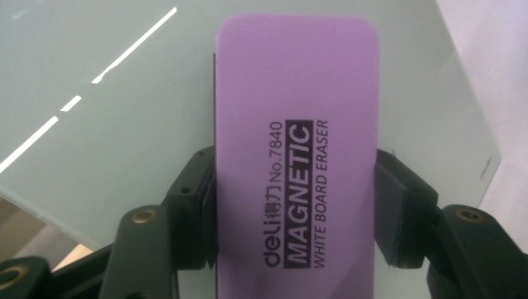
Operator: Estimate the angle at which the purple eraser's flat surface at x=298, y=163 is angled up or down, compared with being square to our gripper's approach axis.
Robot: Up by 16 degrees
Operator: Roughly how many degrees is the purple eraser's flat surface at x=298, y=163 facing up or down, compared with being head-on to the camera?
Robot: Down by 4 degrees
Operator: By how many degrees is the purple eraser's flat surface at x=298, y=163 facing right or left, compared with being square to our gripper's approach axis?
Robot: Right by 3 degrees
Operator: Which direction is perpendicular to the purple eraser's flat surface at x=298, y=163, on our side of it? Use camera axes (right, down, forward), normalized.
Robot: x=0.04, y=0.02, z=-1.00
